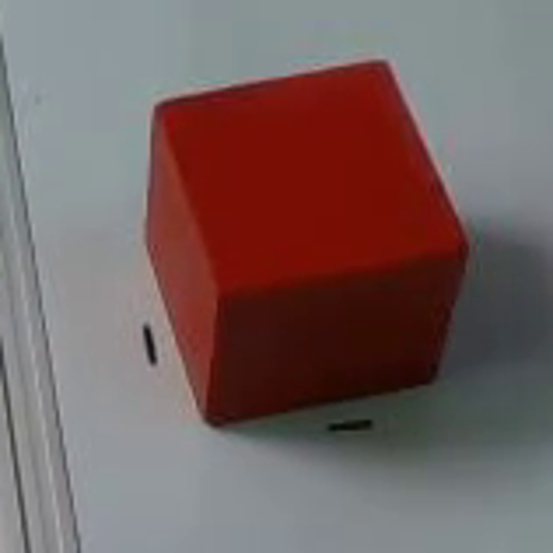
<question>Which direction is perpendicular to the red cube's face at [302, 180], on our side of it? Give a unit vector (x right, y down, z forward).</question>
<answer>[0.08, -0.59, -0.80]</answer>
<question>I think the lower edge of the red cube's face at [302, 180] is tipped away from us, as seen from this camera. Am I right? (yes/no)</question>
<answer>No</answer>
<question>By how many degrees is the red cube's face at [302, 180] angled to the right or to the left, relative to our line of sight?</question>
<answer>Right by 6°</answer>
